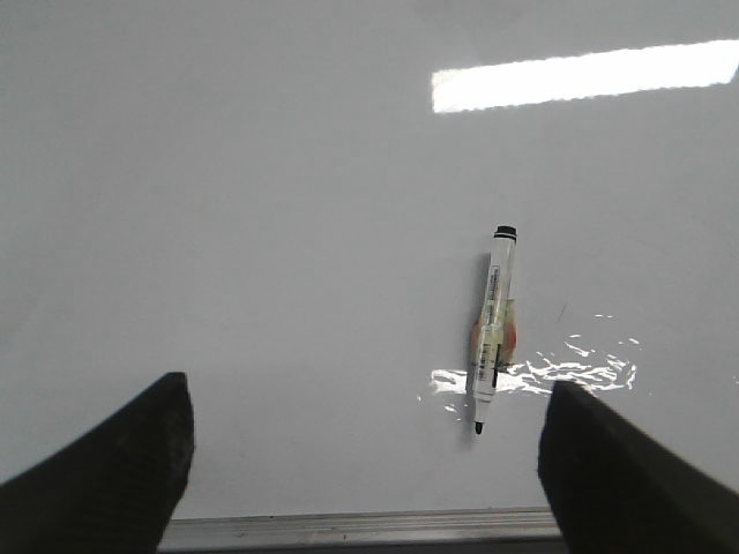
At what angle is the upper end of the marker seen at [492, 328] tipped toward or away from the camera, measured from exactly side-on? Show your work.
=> Ends: upper [507, 226]; lower [477, 434]
Axis, lower to upper (right, down, forward): x=0.18, y=-0.98, z=0.10
Result: Away by 3 degrees
